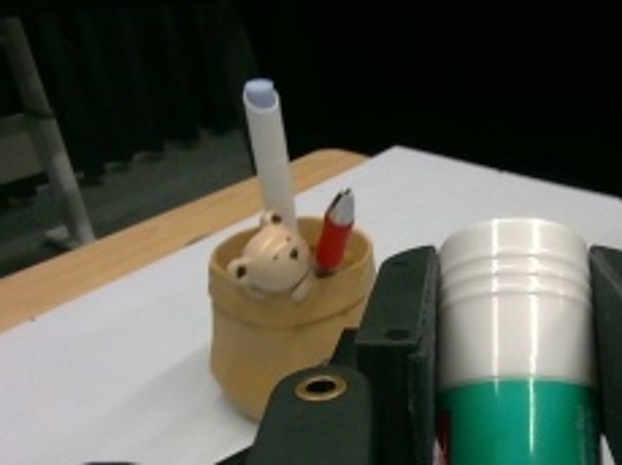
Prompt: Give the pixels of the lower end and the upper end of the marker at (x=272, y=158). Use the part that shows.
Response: (x=285, y=232) and (x=257, y=79)

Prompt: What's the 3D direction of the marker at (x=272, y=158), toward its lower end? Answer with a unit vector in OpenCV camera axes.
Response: [0.11, 0.86, 0.50]

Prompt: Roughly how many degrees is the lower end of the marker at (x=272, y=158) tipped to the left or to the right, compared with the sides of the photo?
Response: Right by 10 degrees

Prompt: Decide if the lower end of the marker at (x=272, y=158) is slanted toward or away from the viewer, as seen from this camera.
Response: Away

